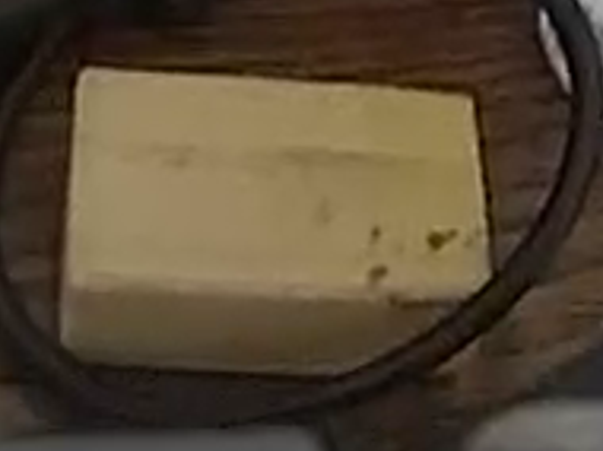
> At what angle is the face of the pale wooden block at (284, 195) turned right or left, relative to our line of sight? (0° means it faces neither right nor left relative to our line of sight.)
right by 12°
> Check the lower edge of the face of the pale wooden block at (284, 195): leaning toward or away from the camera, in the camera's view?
toward the camera
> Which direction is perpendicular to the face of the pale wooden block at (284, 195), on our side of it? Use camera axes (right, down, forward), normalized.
[0.18, -0.55, -0.81]
